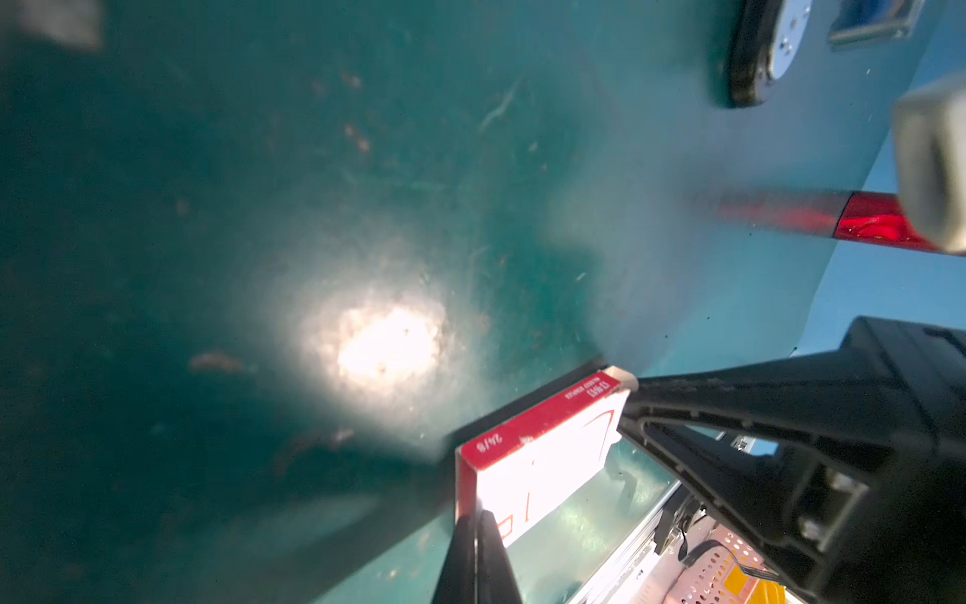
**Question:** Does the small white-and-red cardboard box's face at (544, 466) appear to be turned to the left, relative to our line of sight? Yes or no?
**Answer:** No

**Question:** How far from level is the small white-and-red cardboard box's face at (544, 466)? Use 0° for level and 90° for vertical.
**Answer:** 1°

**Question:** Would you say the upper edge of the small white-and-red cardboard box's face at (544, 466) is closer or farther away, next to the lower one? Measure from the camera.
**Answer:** Closer

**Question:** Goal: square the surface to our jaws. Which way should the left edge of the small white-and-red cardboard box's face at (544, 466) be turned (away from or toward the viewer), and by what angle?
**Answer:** Turn it 36° away from the viewer

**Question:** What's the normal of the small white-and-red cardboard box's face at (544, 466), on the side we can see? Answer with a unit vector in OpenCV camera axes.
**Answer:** (0.61, 0.30, -0.73)

